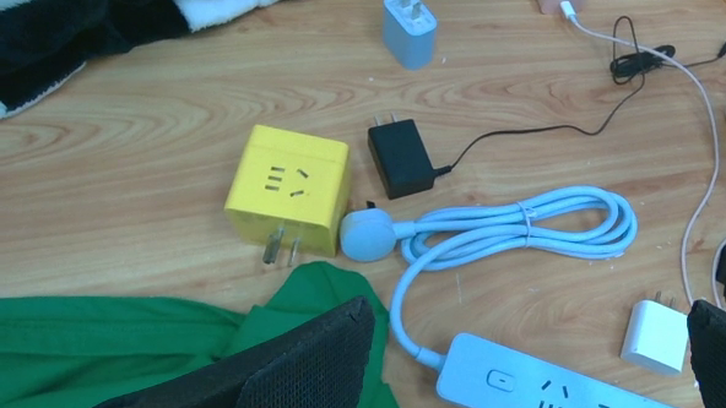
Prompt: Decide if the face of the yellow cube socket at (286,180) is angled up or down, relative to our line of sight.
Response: Up

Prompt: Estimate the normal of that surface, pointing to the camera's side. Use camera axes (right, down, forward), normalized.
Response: x=0.00, y=-0.40, z=-0.92

